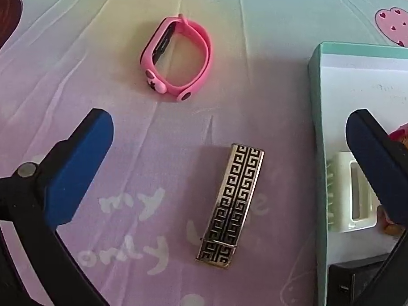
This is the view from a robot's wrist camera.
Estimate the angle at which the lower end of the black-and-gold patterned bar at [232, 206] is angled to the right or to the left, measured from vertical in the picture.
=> left by 19°
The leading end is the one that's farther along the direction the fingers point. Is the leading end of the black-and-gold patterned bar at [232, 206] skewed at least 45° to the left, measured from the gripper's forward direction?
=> no
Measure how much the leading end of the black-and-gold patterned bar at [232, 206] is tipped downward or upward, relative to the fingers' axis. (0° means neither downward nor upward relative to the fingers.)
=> up by 36°
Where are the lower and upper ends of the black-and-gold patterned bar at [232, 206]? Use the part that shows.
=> [211, 265] and [251, 146]
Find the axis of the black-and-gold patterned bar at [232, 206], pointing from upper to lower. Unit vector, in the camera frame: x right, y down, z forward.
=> (-0.34, 0.92, -0.21)
